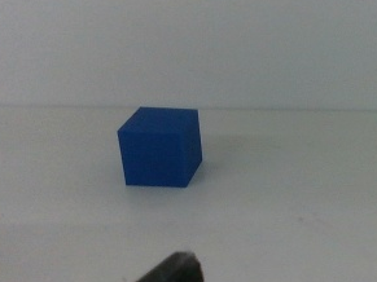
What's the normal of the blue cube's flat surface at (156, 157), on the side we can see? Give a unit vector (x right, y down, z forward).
x=-0.25, y=0.45, z=-0.86
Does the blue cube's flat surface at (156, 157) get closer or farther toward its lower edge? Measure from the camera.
farther
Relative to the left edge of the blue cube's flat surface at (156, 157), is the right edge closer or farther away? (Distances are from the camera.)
closer
